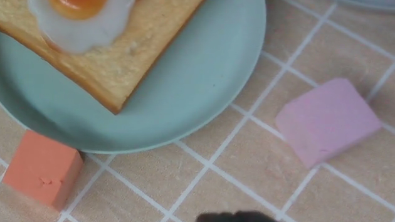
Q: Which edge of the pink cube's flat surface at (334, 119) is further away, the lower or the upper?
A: The upper edge.
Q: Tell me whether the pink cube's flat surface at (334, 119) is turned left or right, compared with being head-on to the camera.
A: Right.
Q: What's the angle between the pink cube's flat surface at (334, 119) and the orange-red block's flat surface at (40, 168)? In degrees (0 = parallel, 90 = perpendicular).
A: 3°.
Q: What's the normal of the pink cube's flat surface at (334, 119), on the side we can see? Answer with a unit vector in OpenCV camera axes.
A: (0.08, -0.32, -0.94)
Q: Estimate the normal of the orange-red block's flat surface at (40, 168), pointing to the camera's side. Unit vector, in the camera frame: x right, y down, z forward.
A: (0.08, -0.26, -0.96)
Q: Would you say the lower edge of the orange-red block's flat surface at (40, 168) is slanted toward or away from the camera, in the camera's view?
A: Toward the camera.
